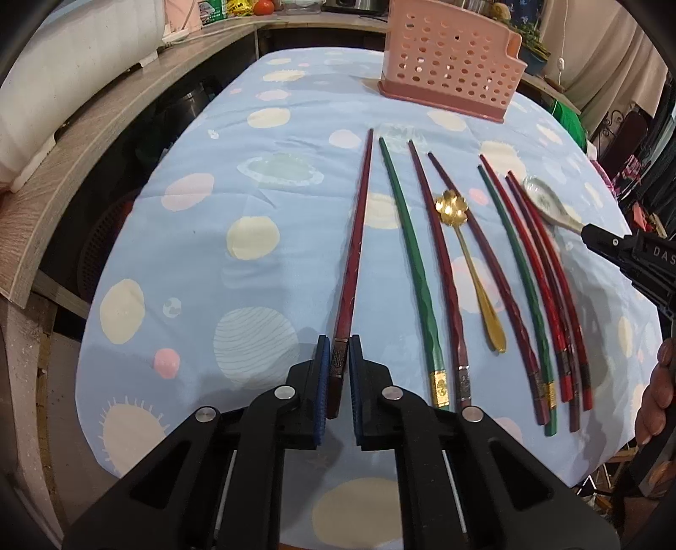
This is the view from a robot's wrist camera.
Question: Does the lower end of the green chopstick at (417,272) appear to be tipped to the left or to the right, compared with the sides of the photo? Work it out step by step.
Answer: Ends: lower (440,409); upper (380,138)
Result: right

